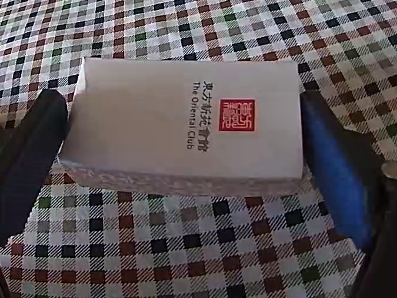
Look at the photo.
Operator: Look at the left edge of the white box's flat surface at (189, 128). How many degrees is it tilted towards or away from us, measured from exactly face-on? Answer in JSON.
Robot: {"direction": "away", "degrees": 5}
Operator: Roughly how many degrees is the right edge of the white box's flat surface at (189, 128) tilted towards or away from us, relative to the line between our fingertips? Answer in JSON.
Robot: {"direction": "towards", "degrees": 6}
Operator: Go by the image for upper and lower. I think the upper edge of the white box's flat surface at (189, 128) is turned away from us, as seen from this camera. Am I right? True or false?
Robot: true
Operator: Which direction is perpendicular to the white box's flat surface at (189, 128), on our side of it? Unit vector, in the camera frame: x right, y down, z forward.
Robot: x=-0.06, y=-0.29, z=-0.96
